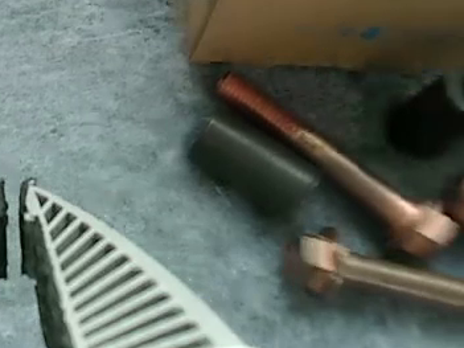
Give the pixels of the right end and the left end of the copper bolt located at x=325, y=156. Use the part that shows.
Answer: x=444, y=247 and x=222, y=78
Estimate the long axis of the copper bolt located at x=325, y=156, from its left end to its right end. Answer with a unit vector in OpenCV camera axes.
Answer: [0.75, 0.65, -0.09]
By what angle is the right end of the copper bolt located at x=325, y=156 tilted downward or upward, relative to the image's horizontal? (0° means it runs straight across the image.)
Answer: 37° downward
